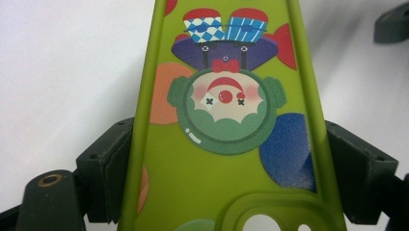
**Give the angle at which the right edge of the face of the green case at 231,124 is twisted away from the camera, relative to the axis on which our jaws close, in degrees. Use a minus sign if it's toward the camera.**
-1

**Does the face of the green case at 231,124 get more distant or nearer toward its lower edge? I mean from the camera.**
Nearer

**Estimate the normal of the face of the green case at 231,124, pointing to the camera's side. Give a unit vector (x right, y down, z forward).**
x=-0.02, y=-0.37, z=-0.93

